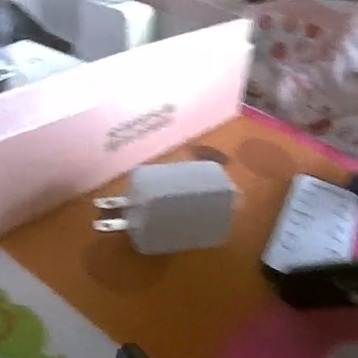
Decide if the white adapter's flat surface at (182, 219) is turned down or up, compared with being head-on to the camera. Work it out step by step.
Normal (right, down, forward): [0.40, 0.53, -0.75]
Result: down
